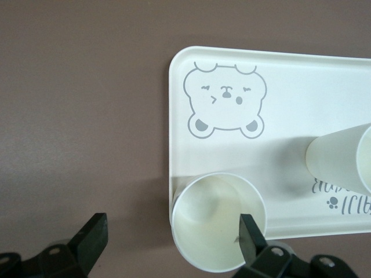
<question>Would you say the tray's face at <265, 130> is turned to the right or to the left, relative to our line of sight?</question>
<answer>to the right</answer>
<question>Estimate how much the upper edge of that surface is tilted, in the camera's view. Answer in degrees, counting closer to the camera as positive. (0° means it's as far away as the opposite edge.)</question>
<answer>-6</answer>
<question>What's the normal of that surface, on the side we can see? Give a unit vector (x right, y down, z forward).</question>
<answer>x=0.15, y=-0.06, z=-0.99</answer>
